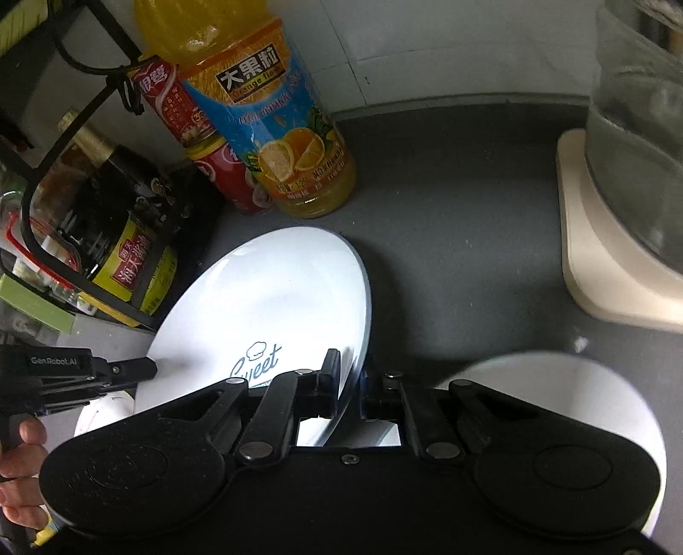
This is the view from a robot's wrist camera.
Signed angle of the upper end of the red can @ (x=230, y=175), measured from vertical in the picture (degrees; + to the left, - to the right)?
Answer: 40
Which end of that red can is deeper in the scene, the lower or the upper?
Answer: the lower end
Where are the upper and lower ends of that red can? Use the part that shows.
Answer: (x=198, y=137) and (x=262, y=214)
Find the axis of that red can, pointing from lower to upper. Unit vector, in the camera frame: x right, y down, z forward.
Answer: x=-0.36, y=-0.48, z=-0.80
